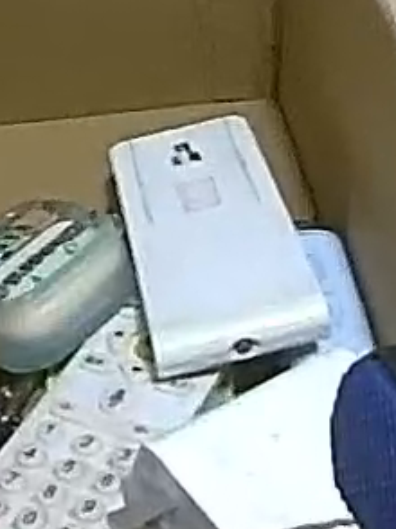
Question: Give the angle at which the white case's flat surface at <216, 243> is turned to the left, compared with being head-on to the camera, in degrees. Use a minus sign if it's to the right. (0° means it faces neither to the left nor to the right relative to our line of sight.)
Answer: 10

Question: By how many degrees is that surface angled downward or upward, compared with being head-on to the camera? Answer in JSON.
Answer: {"direction": "up", "degrees": 51}

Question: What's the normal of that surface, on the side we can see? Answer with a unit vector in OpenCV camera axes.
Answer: (-0.12, -0.77, -0.63)

